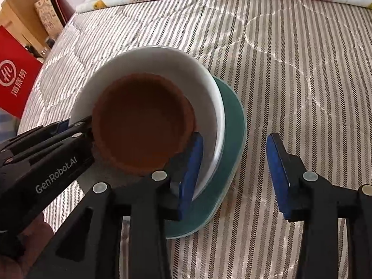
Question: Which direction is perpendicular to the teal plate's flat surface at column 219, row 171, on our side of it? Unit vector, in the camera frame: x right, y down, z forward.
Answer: x=-0.36, y=-0.24, z=-0.90

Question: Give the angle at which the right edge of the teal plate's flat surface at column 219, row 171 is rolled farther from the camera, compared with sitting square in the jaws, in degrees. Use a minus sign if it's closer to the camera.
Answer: -8

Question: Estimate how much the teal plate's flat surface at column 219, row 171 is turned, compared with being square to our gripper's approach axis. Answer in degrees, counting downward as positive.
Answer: -43

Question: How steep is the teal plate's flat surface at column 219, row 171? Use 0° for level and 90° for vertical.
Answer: 3 degrees

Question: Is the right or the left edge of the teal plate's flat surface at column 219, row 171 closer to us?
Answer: the right edge

